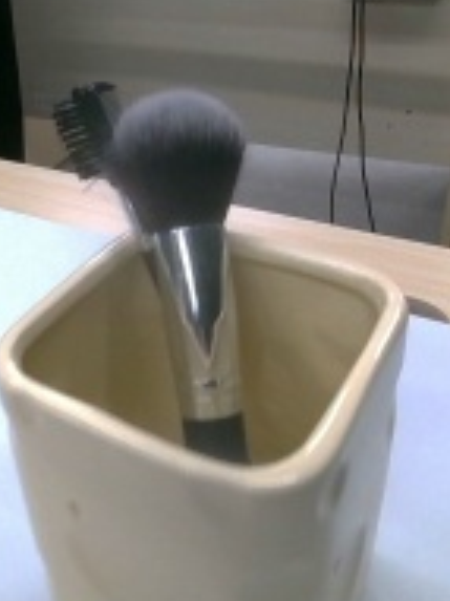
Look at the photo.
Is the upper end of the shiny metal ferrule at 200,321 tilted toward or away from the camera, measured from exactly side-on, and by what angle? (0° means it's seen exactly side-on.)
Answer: Toward by 3 deg
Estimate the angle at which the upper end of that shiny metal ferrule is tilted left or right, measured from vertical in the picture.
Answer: Left by 10 deg
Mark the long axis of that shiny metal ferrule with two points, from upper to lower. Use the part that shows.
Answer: 183,227 and 217,418
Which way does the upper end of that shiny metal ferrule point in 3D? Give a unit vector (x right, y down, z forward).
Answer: x=-0.17, y=-0.99, z=-0.02
